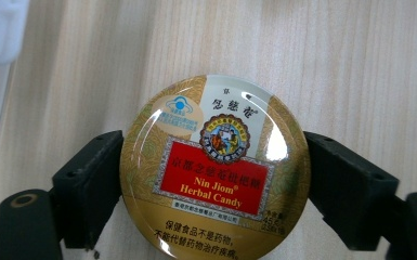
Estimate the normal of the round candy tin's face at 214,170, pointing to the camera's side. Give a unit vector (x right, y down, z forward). [0.12, -0.07, -0.99]
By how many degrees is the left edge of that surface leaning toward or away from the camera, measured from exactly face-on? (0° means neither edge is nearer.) toward by 8°
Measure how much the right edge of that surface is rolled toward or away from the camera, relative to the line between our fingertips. away by 2°
